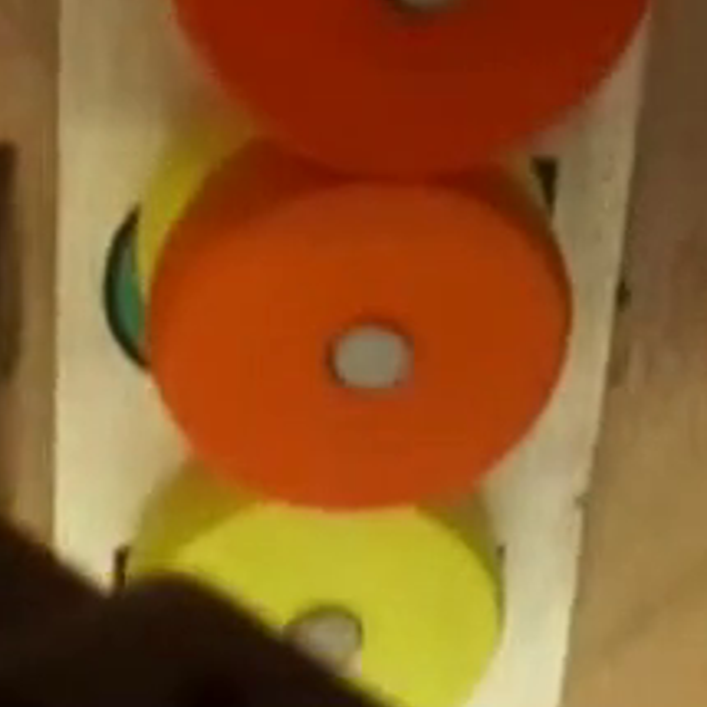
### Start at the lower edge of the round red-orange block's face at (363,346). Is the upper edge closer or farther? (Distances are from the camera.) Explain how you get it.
Normal (right, down, forward): [0.09, 0.59, -0.81]
Result: closer

